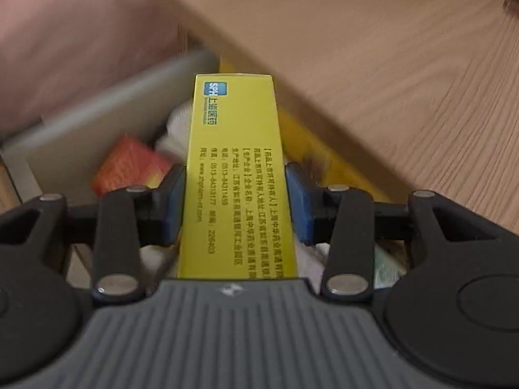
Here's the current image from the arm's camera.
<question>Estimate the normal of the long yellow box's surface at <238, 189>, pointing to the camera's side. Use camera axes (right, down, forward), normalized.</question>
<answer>x=0.04, y=-0.56, z=-0.83</answer>
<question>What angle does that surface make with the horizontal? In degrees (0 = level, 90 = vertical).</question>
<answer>8 deg</answer>
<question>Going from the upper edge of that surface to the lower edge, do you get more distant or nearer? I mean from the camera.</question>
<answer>nearer</answer>
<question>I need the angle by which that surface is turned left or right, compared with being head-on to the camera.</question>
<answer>0 deg</answer>
